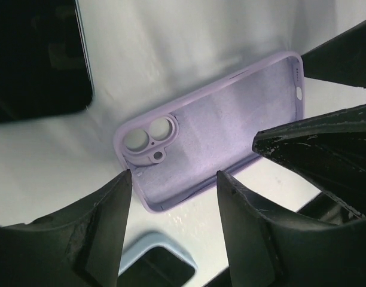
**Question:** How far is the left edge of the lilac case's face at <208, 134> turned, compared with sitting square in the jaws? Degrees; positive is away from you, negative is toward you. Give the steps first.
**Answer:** Normal (right, down, forward): [0.41, 0.34, -0.84]
Line between the fingertips: [1.00, -0.01, 0.03]
Result: -23

